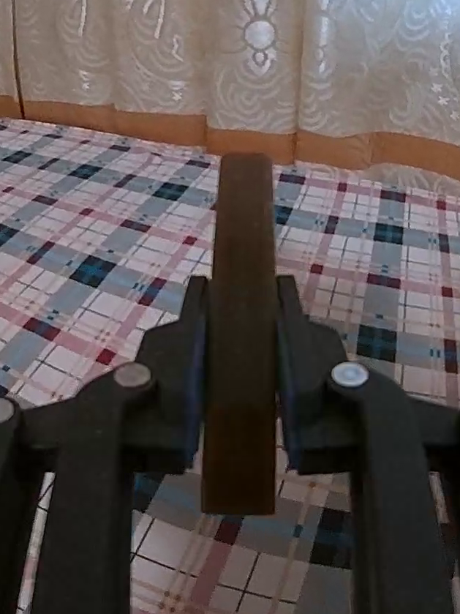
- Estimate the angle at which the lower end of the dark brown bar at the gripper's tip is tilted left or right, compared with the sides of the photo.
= 2° left
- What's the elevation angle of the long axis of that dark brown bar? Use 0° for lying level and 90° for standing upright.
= 26°
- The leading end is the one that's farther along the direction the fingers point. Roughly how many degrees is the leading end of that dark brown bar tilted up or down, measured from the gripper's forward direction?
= 38° up
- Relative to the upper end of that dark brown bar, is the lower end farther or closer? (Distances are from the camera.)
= Closer
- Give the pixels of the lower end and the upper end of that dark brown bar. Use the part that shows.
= [236, 514] and [249, 153]
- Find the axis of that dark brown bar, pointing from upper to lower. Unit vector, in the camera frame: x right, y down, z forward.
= (-0.05, 0.94, -0.35)
